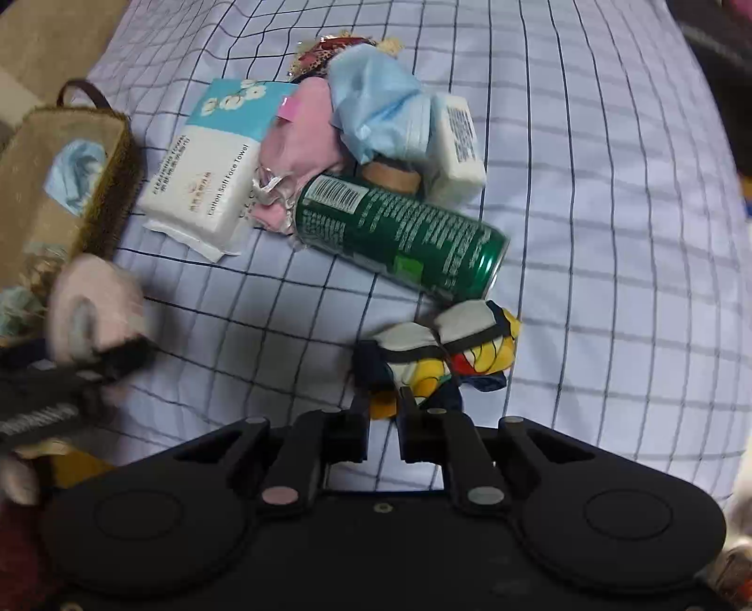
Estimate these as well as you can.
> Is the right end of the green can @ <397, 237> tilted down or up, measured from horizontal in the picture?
Down.
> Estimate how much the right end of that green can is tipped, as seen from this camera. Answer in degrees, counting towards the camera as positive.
20
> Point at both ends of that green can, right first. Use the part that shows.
<495, 277> and <297, 201>
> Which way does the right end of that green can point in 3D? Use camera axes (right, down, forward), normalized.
x=0.87, y=0.40, z=-0.30
